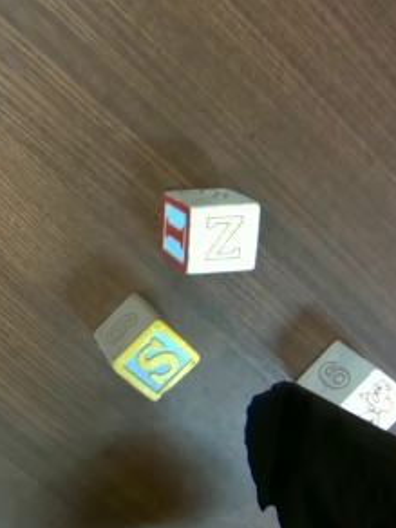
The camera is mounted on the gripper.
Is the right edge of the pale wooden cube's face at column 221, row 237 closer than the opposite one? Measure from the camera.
No
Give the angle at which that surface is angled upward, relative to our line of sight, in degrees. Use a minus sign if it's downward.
-19
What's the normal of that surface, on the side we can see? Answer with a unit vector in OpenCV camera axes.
x=0.40, y=0.34, z=-0.85
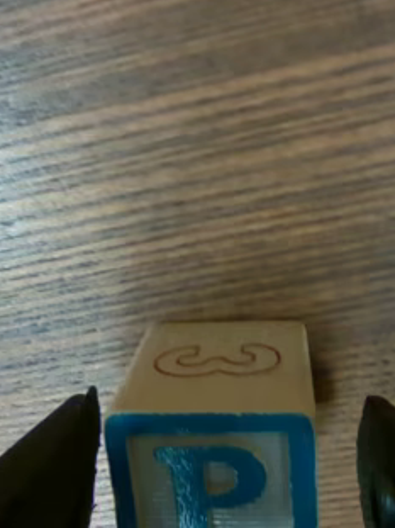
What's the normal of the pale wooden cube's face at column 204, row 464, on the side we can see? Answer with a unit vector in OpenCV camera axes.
x=-0.09, y=0.30, z=-0.95
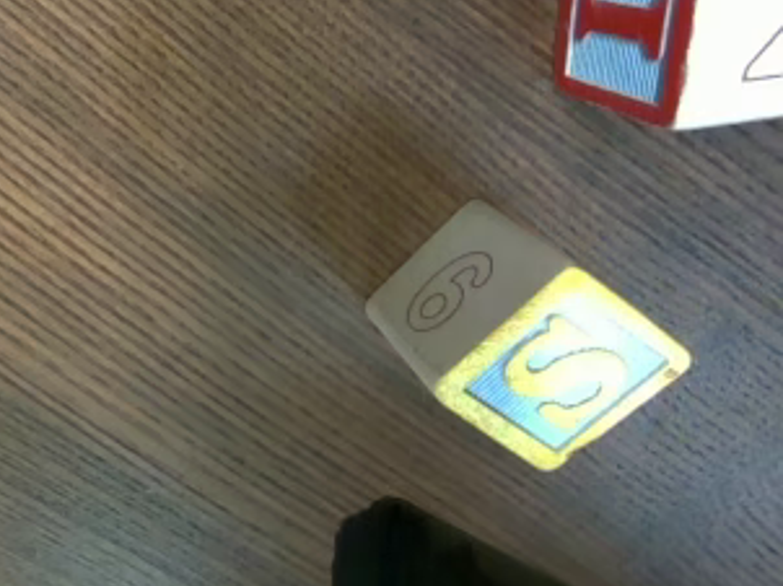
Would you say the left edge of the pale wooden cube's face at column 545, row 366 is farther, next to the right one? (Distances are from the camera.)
No
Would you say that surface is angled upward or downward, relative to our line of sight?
Downward
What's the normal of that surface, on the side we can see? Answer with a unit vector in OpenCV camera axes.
x=0.30, y=0.45, z=-0.84
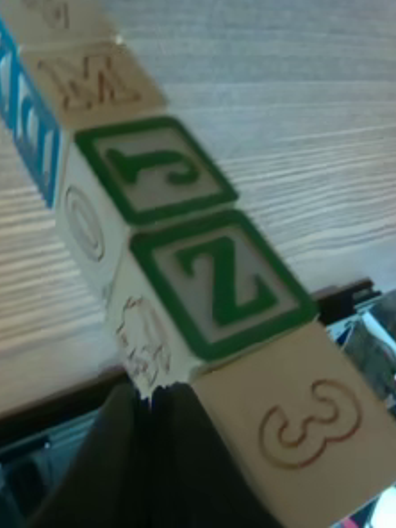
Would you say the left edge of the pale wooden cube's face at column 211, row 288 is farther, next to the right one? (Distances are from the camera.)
No
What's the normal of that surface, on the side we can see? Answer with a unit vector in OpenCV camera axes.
x=0.28, y=-0.57, z=-0.77
